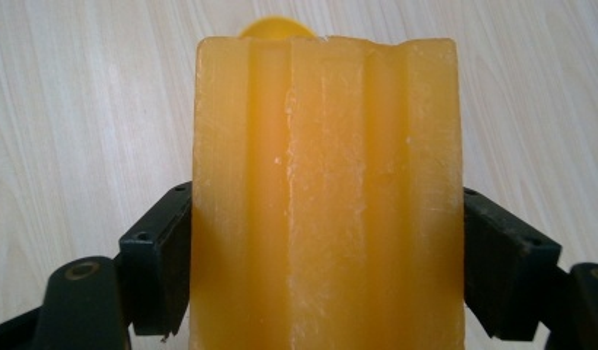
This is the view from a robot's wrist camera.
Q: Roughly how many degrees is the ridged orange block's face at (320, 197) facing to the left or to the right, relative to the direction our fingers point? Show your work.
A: Normal (right, down, forward): x=0.01, y=-0.05, z=-1.00
Fingers: x=-0.04, y=-0.30, z=0.95
Result: left by 2 degrees
